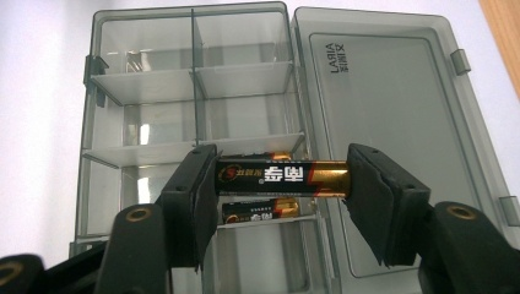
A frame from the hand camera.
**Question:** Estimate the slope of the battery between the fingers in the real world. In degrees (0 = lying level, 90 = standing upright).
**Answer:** 1 deg

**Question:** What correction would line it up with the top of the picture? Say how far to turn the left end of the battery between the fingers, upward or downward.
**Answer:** Turn it 2 deg downward

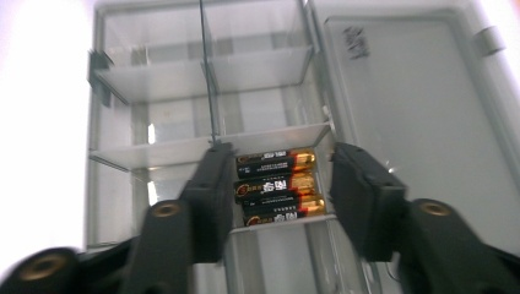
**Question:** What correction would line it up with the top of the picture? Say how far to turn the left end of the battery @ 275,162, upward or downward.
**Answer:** Turn it 8 deg upward

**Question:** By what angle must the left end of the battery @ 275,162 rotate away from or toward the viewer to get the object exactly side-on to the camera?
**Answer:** Turn it 7 deg away from the viewer

